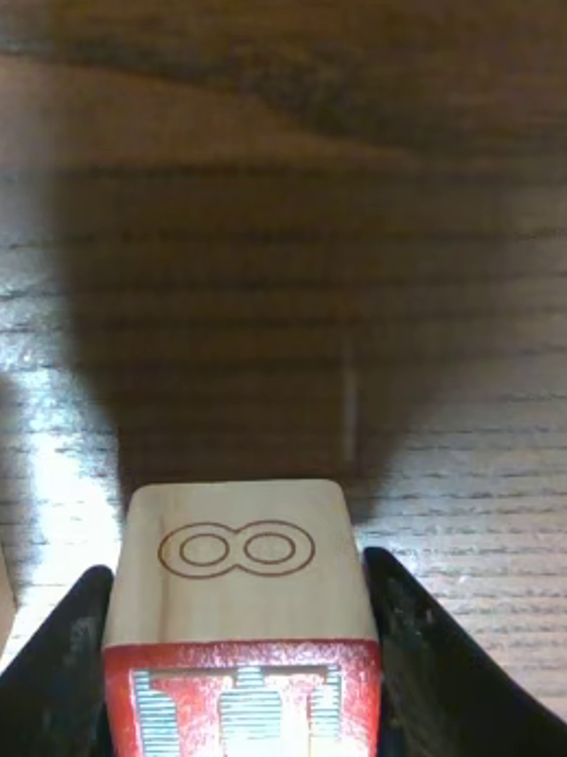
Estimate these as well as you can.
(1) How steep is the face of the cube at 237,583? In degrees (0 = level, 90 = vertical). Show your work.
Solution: Normal (right, down, forward): [0.00, -0.90, -0.44]
Up: [0.07, 0.42, -0.91]
Result: 89°
